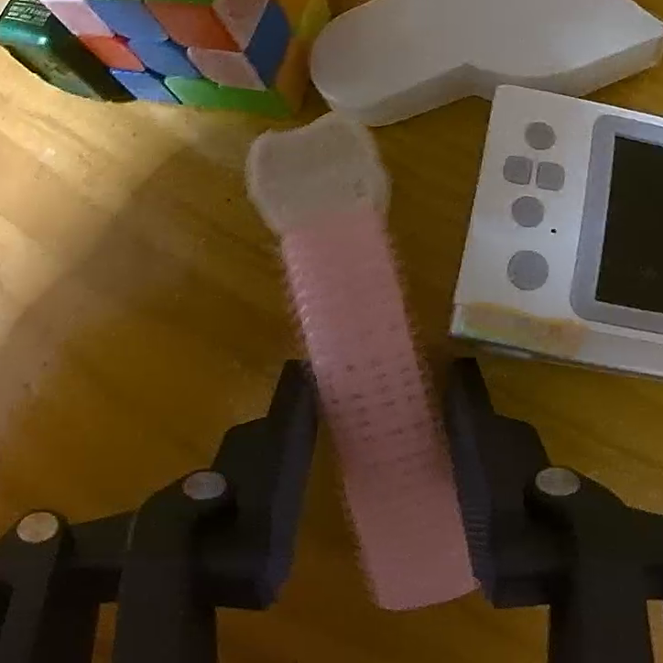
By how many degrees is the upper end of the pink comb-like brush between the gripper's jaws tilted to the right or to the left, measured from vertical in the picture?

14° to the left

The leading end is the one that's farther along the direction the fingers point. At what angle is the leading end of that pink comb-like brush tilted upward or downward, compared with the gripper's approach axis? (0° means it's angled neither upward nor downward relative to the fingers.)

65° upward

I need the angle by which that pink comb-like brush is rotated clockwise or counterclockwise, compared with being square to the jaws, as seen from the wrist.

16° counterclockwise

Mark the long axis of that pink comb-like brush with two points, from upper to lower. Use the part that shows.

<303, 120> and <427, 605>

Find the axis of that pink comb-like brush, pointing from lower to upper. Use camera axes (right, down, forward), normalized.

[-0.24, -0.97, 0.02]

